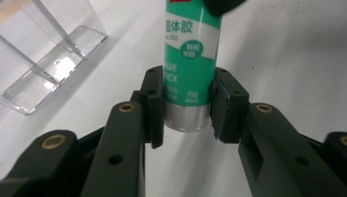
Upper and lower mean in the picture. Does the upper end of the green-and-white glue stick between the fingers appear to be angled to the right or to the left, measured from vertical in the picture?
to the right
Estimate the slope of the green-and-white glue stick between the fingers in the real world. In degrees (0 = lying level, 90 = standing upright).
49°
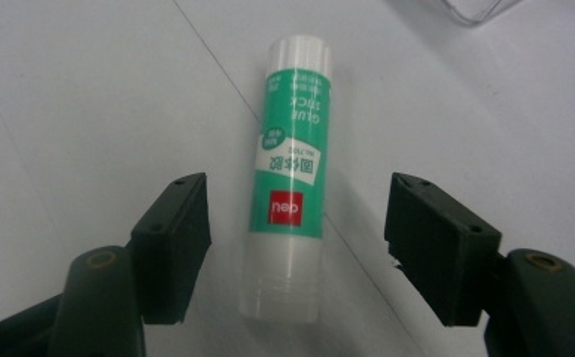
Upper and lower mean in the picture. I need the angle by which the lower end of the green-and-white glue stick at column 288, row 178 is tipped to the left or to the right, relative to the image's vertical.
to the left by 4°
